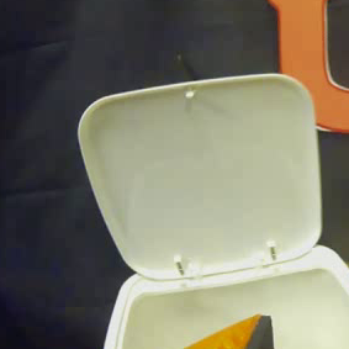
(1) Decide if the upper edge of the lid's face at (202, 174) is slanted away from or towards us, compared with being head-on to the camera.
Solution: towards us
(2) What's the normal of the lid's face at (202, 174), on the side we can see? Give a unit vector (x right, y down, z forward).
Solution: x=-0.02, y=0.42, z=-0.91
